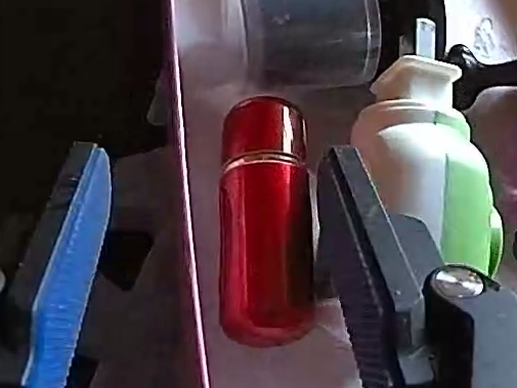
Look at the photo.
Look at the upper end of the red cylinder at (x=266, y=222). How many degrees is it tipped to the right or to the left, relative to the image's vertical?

2° to the left.

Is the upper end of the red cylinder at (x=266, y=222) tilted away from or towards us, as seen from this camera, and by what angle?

24° away from us.

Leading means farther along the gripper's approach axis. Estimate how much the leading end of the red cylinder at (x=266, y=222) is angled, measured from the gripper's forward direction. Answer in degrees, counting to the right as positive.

1

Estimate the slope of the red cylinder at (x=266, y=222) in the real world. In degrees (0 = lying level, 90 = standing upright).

1°.

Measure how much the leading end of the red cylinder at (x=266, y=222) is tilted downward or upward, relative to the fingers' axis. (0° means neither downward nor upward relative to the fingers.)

31° upward.

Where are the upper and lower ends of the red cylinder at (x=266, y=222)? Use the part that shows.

(x=261, y=96) and (x=270, y=346)

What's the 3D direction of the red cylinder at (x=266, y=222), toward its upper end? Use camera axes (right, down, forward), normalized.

(-0.03, -0.90, 0.44)

